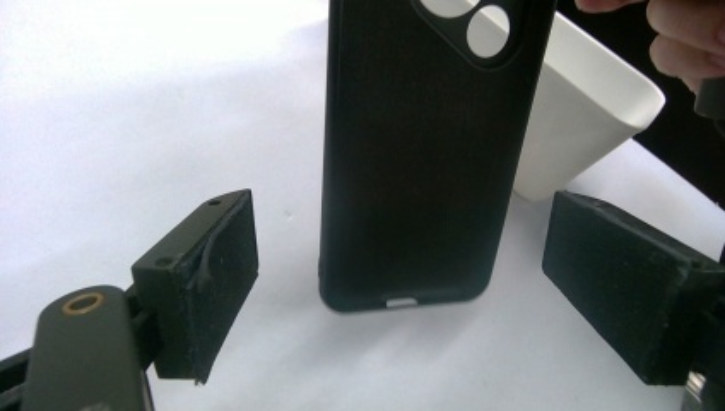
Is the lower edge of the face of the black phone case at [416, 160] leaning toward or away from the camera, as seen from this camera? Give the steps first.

Normal (right, down, forward): [0.27, 0.35, -0.90]
Result: Away from the camera

